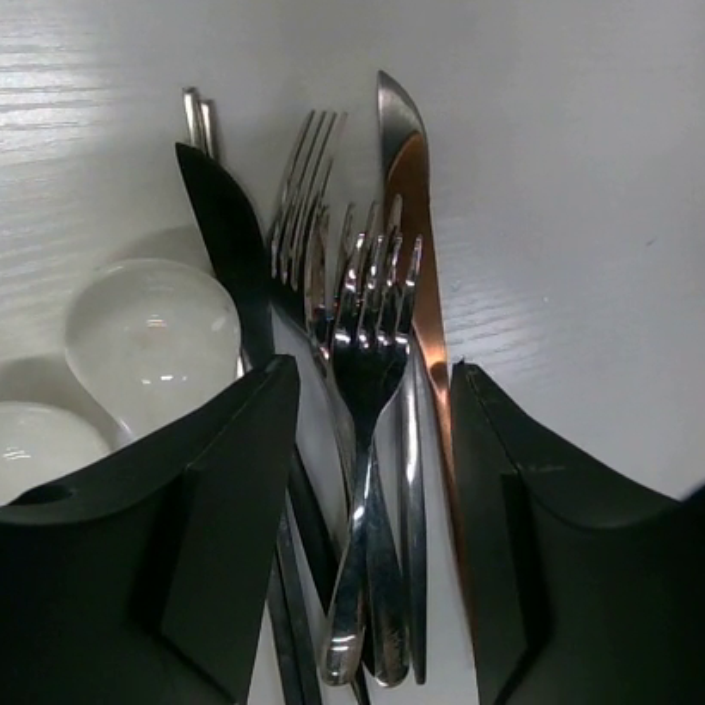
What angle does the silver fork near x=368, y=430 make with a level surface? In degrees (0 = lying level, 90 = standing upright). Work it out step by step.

Ends: lower x=366, y=685; upper x=371, y=204
Axis, upper to lower (right, down, forward): [0.00, 0.90, 0.44]
Up: [0.27, 0.37, -0.89]
Result: 4 deg.

